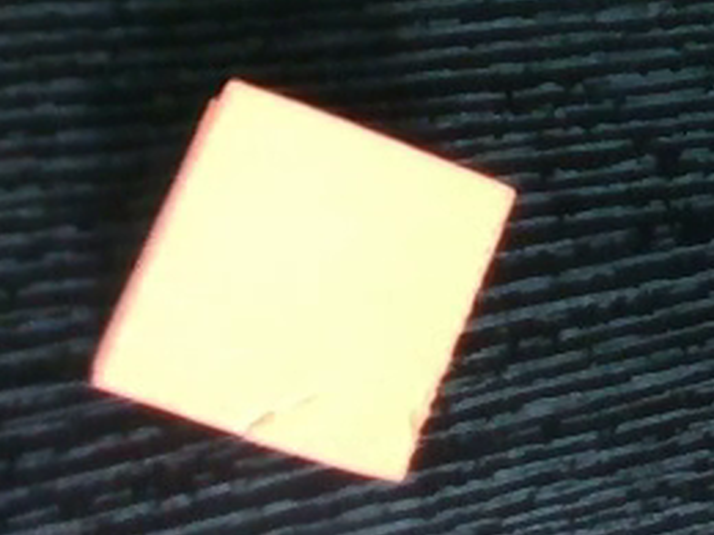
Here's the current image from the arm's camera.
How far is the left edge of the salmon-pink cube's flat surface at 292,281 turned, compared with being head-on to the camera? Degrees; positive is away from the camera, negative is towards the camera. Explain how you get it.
Normal (right, down, forward): (0.11, -0.02, -0.99)
Result: -4
